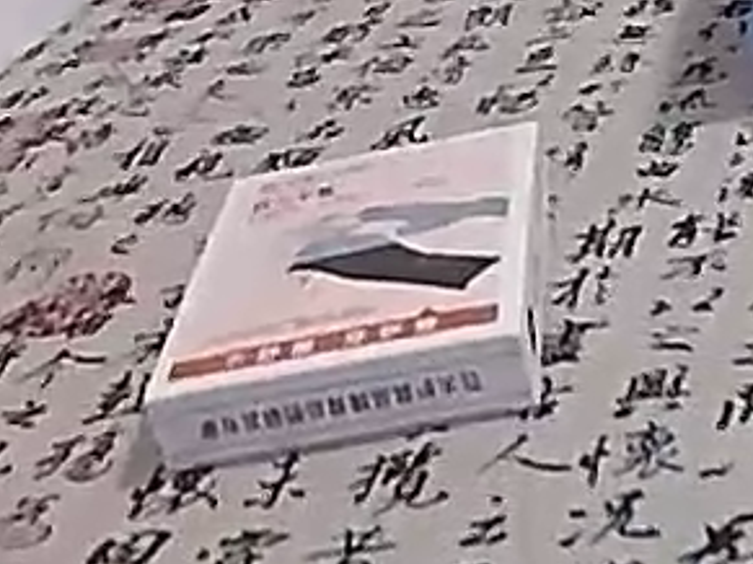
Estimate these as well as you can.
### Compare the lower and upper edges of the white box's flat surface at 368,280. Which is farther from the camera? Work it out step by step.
Normal (right, down, forward): x=-0.25, y=-0.88, z=-0.41
Result: upper

